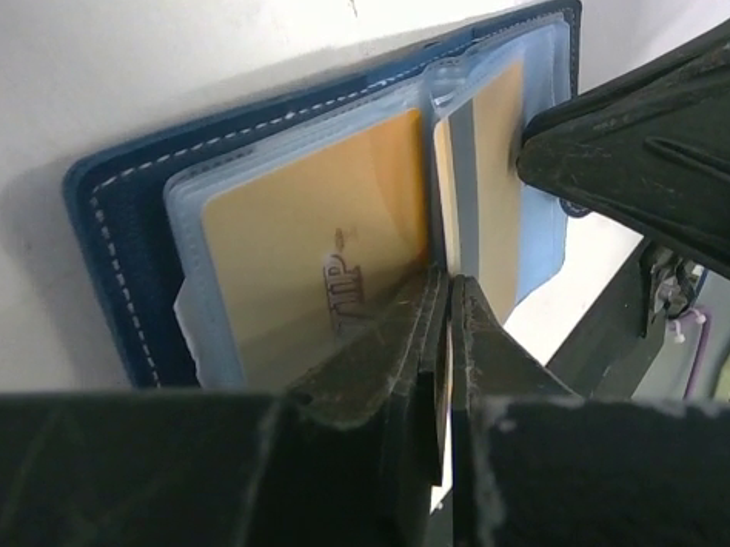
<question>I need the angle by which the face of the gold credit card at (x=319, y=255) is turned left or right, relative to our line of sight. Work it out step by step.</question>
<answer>Normal (right, down, forward): (0.66, 0.37, -0.65)
Result: 41 degrees right</answer>
